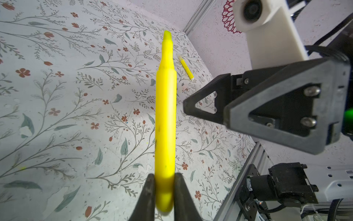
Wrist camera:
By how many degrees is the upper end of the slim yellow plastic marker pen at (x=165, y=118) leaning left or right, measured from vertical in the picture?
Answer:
1° right
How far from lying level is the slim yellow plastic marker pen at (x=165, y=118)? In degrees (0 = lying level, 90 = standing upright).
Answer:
29°
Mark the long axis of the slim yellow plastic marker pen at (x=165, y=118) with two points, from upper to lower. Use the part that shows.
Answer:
(x=167, y=30) and (x=164, y=214)
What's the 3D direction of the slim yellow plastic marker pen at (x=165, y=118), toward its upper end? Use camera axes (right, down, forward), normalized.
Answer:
[0.01, -1.00, 0.01]
